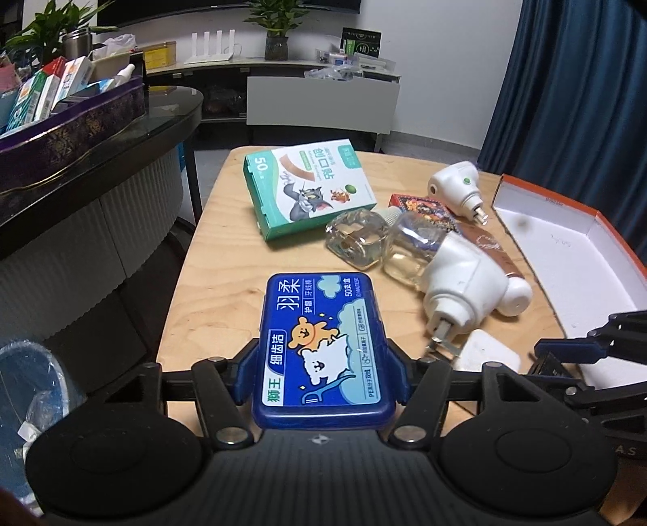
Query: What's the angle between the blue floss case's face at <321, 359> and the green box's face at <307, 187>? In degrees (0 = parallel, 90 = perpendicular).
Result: 36°
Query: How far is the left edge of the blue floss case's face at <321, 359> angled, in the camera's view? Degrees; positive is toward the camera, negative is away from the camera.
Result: 0
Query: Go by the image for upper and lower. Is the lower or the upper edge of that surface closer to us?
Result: lower
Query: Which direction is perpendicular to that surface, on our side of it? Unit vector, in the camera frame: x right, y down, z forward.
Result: [0.01, -0.73, -0.68]
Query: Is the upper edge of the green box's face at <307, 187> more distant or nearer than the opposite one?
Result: more distant
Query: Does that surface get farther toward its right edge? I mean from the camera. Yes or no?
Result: yes
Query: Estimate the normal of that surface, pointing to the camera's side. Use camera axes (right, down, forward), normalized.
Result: [0.33, -0.26, -0.91]
